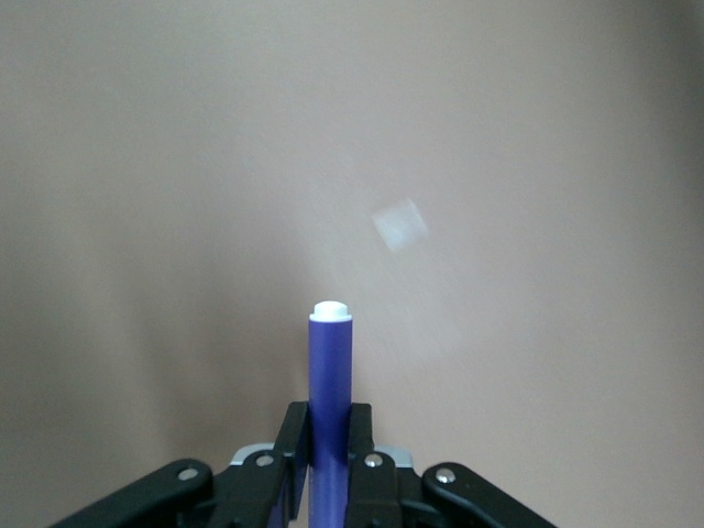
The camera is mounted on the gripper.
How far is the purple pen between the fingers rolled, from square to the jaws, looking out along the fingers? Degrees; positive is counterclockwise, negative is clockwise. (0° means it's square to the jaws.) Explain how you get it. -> Ends: upper (331, 301); lower (328, 527)
Axis, lower to upper (right, down, forward): x=0.02, y=-1.00, z=-0.01
Fingers: x=0.01, y=-0.08, z=1.00
Result: -2
